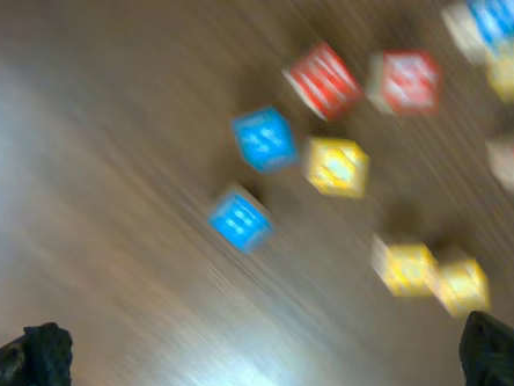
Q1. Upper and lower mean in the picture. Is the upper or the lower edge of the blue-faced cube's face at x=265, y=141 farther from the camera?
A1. lower

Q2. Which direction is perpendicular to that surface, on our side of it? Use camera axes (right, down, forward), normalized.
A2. [0.00, 0.28, -0.96]

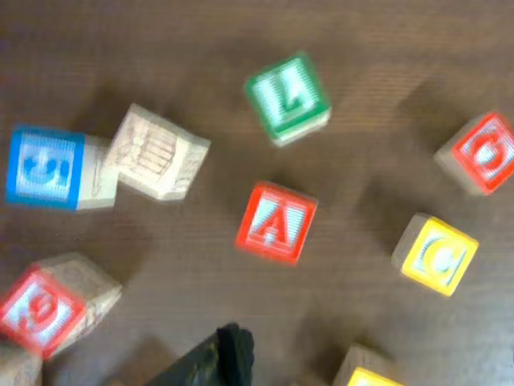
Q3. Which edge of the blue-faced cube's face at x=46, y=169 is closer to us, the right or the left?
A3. right

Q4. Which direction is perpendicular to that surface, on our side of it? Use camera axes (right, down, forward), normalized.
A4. [-0.18, 0.01, -0.98]

